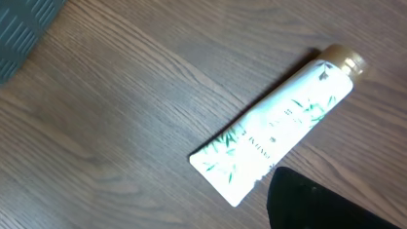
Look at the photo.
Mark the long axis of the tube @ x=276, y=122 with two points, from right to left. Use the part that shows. x=354, y=51 and x=209, y=183
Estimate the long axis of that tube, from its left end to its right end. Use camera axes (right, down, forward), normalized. [0.71, -0.70, 0.01]
